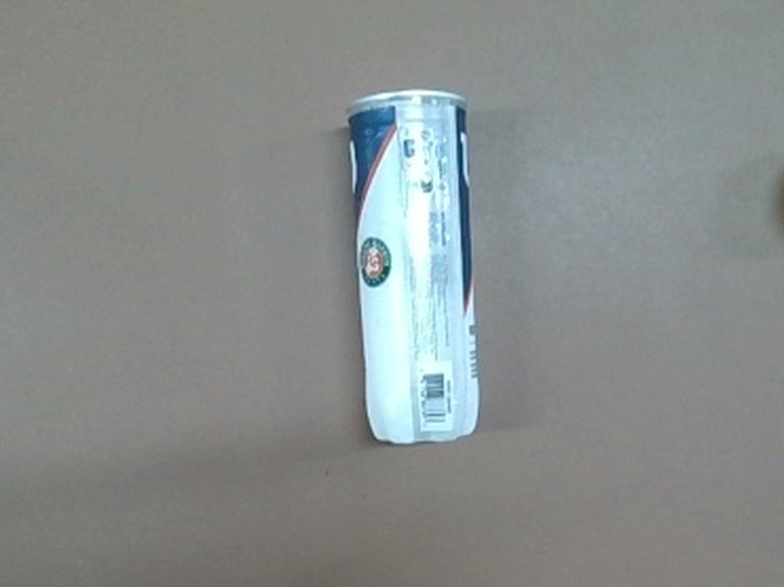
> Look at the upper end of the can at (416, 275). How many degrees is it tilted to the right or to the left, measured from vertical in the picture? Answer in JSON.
{"direction": "left", "degrees": 3}
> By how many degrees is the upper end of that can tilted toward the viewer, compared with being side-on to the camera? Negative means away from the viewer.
-3
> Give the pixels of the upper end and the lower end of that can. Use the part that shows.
(405, 91) and (426, 441)
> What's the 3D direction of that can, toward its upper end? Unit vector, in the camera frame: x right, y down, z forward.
(-0.06, -1.00, 0.03)
